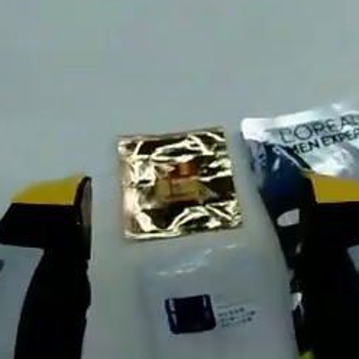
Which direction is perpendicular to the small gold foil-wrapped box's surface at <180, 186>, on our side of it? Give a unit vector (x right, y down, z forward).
x=0.03, y=-0.29, z=-0.96
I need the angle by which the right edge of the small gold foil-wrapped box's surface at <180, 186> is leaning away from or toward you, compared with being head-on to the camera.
2° away
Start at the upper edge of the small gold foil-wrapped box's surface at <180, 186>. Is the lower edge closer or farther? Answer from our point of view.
closer
